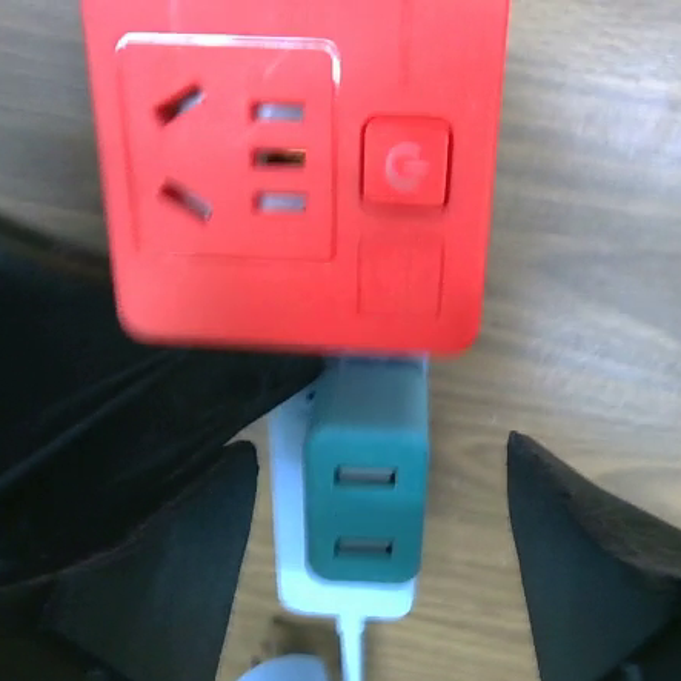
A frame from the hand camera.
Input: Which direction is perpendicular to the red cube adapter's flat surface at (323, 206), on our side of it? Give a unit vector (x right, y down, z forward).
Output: x=-0.13, y=0.28, z=-0.95
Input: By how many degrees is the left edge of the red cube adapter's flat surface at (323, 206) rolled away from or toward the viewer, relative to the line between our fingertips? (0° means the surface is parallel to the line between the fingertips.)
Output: away from the viewer by 2°
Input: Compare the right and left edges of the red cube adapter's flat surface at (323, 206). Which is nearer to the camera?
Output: the right edge
